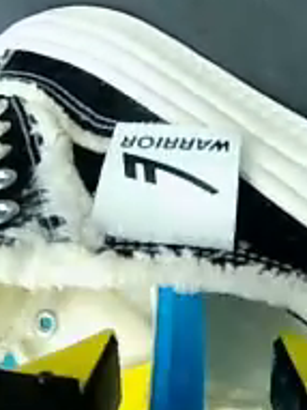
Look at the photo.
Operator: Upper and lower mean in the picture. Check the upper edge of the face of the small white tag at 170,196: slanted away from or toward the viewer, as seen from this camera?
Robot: away
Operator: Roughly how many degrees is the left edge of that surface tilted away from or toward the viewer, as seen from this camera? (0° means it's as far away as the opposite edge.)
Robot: away by 7 degrees
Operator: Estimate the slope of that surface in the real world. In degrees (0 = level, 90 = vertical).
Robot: 70 degrees
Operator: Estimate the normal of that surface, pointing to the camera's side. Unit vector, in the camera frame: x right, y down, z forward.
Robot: [-0.15, -0.41, -0.90]
